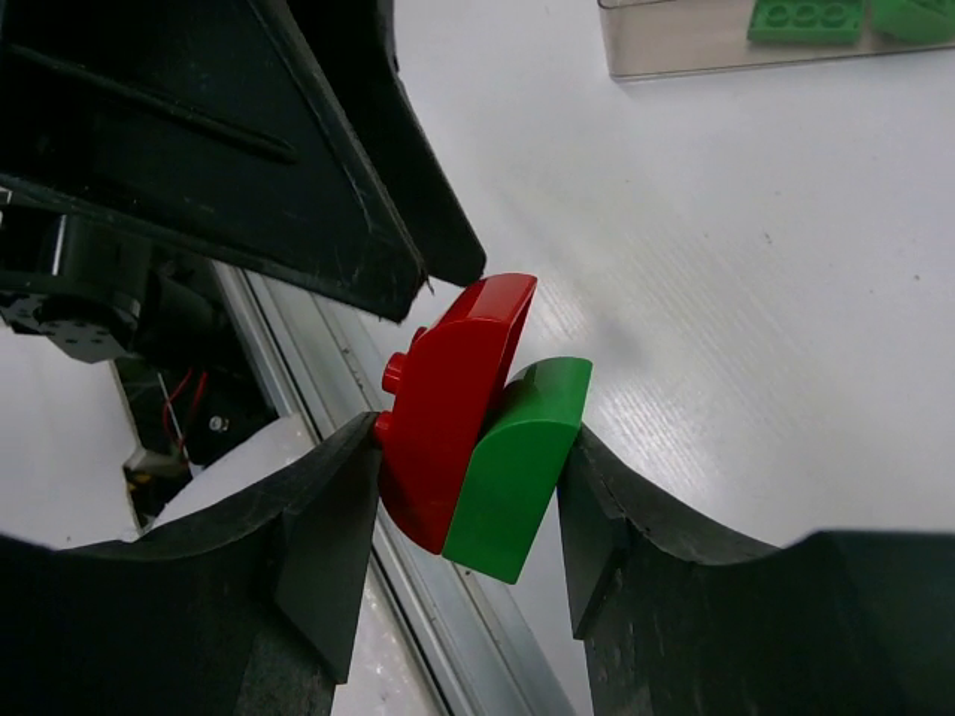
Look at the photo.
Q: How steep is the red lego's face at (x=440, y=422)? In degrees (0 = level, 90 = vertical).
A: 41°
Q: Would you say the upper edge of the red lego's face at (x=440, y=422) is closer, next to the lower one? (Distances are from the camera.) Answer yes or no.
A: yes
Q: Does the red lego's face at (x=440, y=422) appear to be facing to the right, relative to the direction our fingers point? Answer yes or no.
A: no
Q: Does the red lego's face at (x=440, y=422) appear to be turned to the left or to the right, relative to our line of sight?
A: left
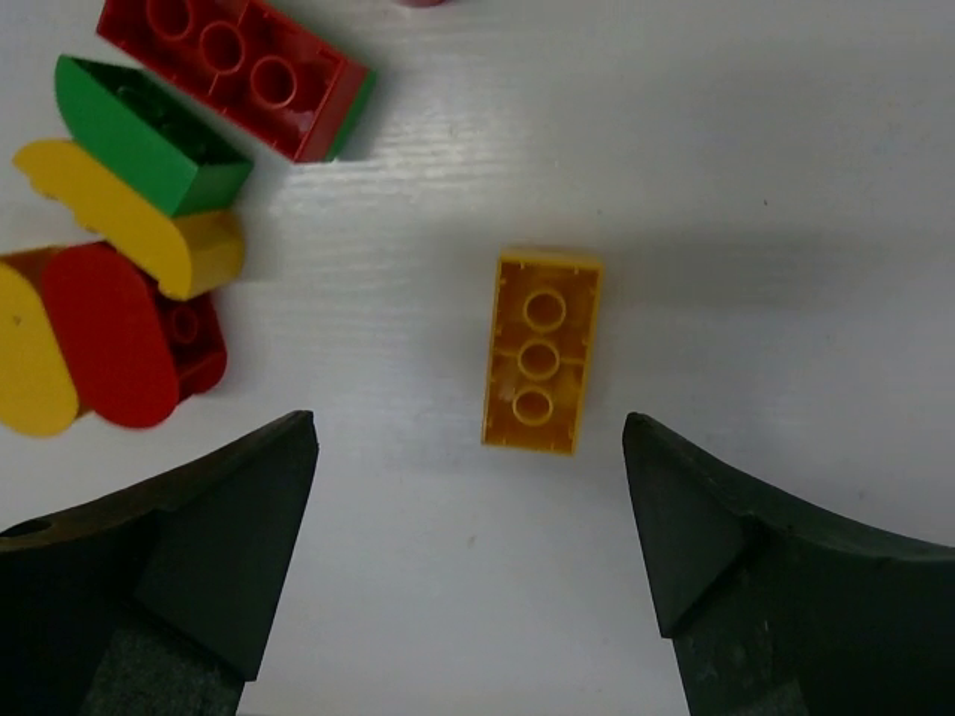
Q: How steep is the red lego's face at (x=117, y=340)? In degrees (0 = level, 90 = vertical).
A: 1°
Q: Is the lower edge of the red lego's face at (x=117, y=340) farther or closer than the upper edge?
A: farther
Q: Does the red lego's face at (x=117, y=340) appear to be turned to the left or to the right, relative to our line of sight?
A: left
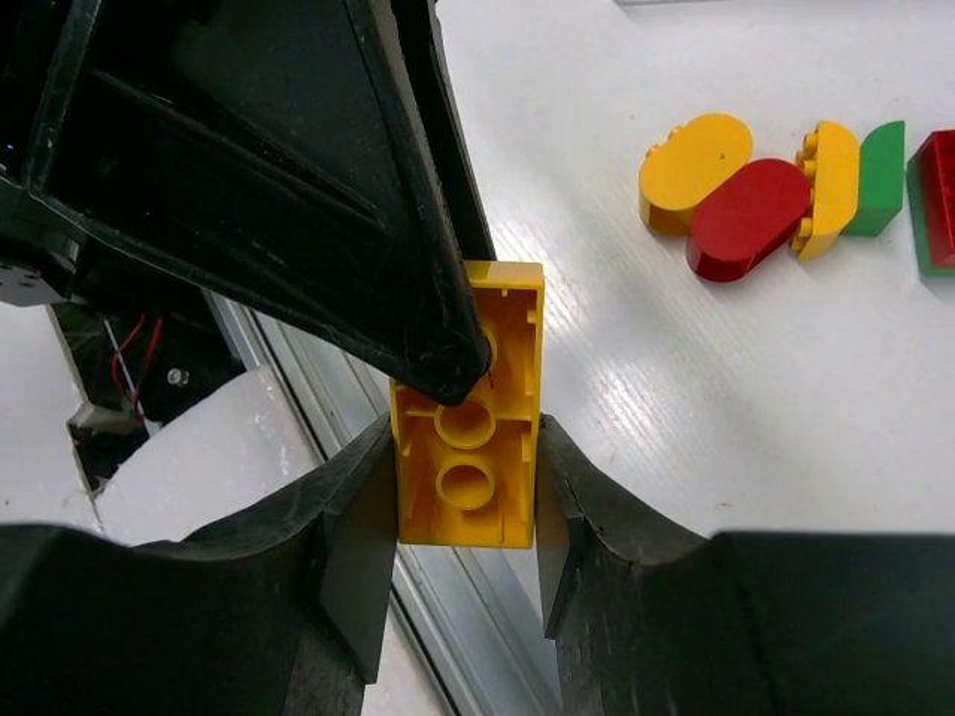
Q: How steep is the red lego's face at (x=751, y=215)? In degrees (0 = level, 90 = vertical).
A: 2°
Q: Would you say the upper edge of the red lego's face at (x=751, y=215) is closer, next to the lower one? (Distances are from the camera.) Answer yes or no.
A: no
